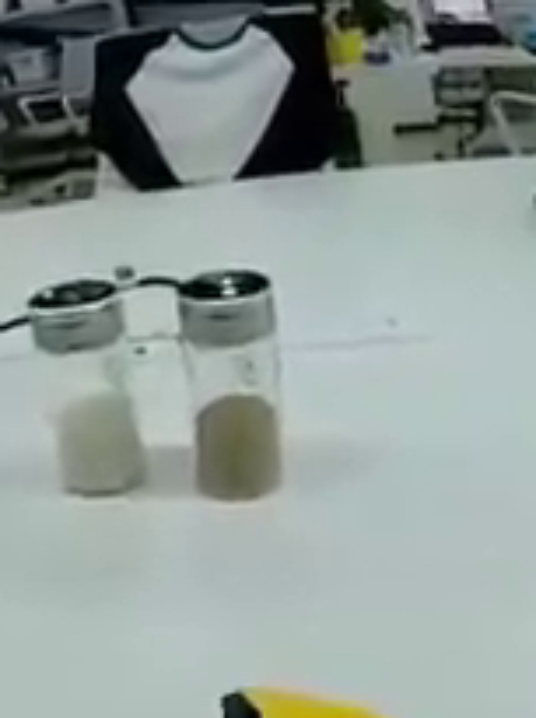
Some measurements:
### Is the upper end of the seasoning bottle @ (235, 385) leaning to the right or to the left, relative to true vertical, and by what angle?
0°

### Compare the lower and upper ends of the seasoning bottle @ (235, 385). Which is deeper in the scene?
lower

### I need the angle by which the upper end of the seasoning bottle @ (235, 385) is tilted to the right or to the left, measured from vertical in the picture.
left by 4°

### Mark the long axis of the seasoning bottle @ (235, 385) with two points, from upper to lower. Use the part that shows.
(225, 270) and (240, 499)

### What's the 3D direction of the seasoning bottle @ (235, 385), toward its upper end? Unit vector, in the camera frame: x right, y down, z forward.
x=-0.05, y=-0.91, z=-0.42

